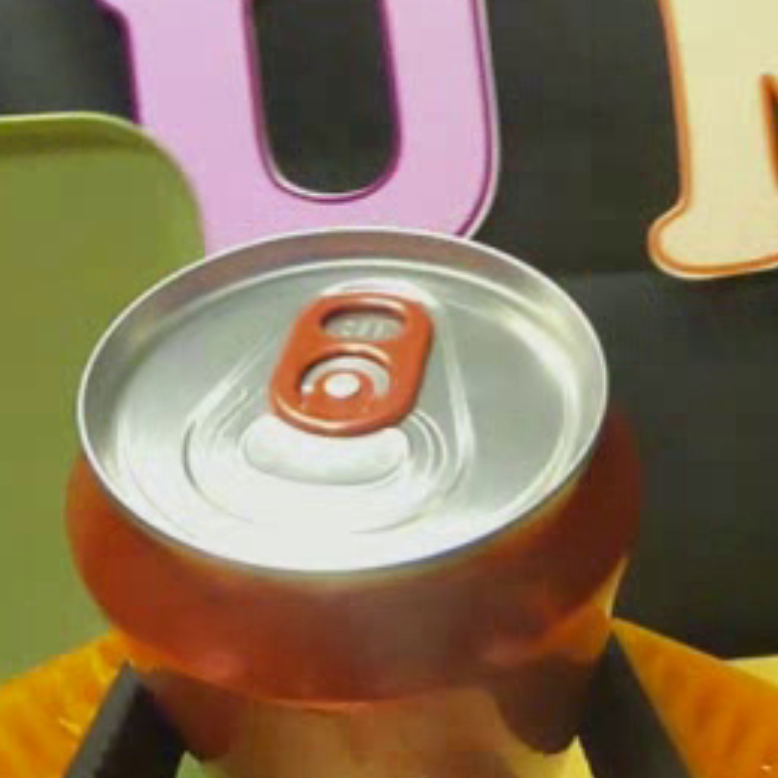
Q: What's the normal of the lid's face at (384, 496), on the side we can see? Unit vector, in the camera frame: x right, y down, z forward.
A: x=-0.07, y=-0.55, z=-0.83
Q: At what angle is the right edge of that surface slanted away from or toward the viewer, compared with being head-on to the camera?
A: Toward by 5 deg
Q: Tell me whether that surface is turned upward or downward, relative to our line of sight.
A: Up
